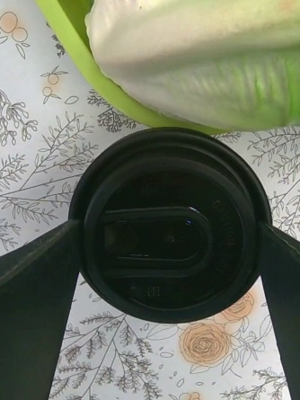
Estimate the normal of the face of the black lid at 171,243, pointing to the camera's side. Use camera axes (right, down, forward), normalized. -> (-0.16, 0.17, -0.97)
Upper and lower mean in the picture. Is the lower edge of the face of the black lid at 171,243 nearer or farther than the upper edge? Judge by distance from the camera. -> Farther
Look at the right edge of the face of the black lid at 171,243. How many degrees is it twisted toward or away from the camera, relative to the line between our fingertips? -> Toward by 5°
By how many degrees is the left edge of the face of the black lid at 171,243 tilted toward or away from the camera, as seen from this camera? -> Away by 6°
